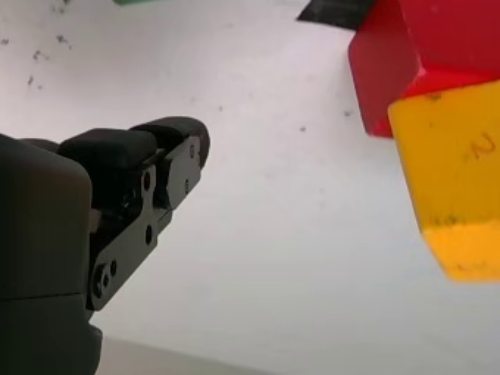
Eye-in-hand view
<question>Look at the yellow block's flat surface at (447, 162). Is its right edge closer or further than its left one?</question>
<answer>closer</answer>
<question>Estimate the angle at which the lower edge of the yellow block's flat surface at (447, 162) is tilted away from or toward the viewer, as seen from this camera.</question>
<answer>25 degrees toward the viewer</answer>
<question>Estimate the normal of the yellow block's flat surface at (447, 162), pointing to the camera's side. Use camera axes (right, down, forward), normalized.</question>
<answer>(-0.37, -0.39, -0.84)</answer>
